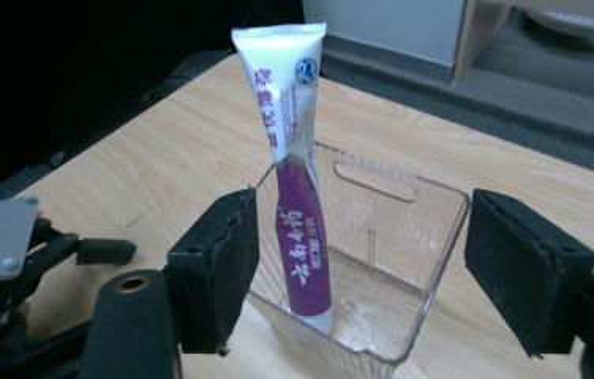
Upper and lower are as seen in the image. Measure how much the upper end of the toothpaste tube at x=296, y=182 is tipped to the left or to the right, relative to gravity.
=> 10 deg to the right
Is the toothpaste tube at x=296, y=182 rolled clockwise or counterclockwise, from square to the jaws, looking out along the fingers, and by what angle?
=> 4 deg counterclockwise
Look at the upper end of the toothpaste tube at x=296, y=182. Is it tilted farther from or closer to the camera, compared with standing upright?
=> farther from the camera
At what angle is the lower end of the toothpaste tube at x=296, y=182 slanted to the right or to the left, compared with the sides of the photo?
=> 7 deg to the right
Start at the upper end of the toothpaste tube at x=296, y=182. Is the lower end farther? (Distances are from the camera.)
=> yes
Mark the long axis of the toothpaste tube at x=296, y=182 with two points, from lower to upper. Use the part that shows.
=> x=314, y=334 and x=278, y=25
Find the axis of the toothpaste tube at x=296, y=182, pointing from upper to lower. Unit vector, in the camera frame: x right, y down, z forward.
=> x=0.11, y=0.92, z=0.38
